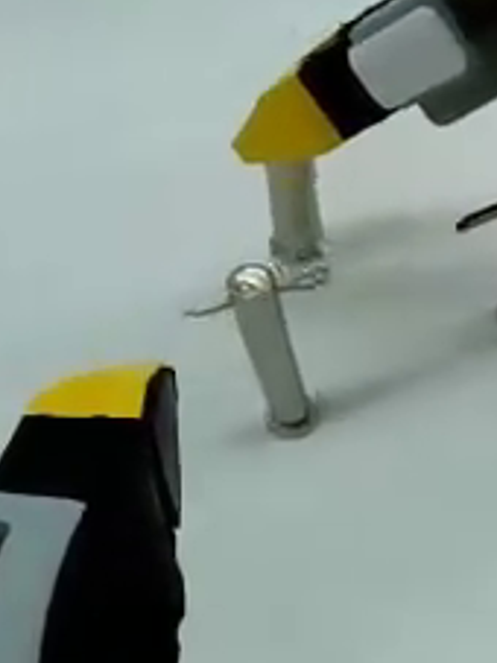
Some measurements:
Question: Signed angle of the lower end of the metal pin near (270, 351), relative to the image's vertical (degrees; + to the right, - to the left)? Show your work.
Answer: Ends: lower (299, 435); upper (246, 265)
Result: 17

